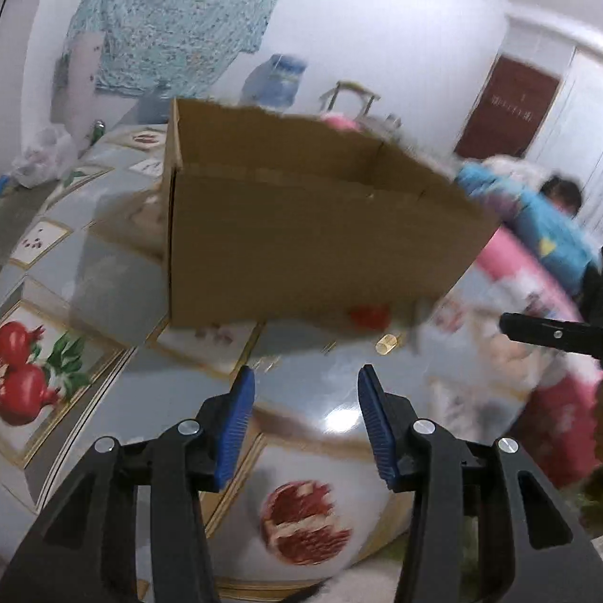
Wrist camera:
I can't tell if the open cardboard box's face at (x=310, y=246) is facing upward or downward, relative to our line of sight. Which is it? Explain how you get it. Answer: Normal (right, down, forward): x=0.35, y=0.76, z=-0.55
Result: down
